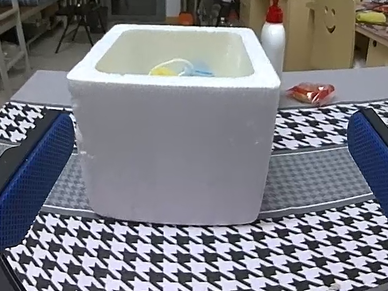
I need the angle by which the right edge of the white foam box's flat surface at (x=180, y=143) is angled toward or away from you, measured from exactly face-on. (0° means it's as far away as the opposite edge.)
toward me by 4°
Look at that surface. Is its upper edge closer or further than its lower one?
closer
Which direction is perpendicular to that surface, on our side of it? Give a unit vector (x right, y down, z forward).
x=-0.02, y=0.57, z=-0.82
